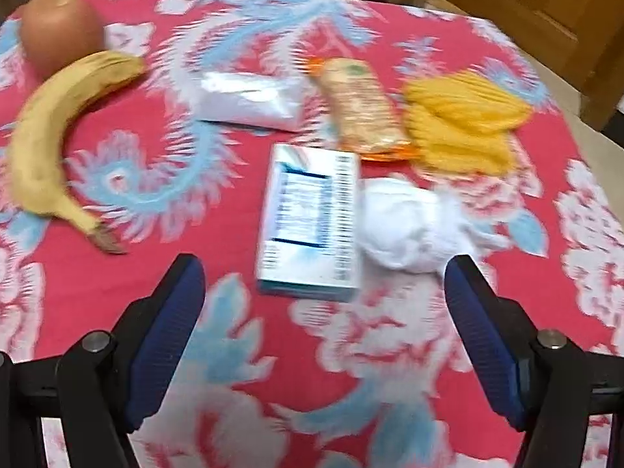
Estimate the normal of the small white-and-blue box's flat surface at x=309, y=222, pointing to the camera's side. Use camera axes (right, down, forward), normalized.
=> (0.13, -0.49, -0.86)
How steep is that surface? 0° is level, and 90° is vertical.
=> 1 degree
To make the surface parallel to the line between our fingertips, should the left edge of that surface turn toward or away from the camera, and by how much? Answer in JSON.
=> {"turn": "away", "degrees": 9}
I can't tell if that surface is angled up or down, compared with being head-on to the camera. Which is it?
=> up
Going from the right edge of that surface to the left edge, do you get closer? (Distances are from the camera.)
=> yes
